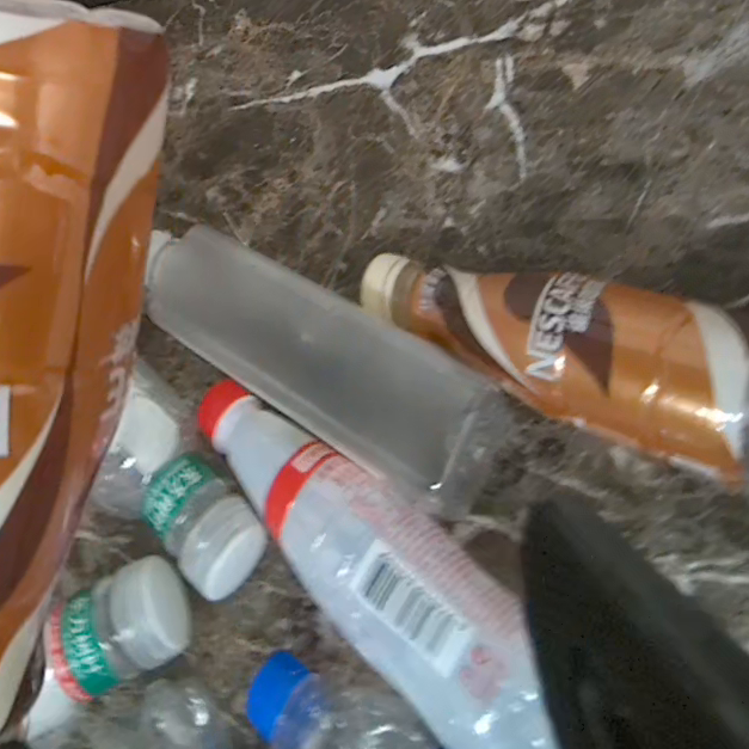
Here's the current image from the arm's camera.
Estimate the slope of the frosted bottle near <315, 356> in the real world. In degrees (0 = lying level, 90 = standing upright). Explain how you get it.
Ends: left <152, 250>; right <504, 477>
Axis, right to left (right, down, forward): x=-0.82, y=-0.45, z=0.35
Up: x=-0.29, y=-0.20, z=-0.94
Result: 0 degrees
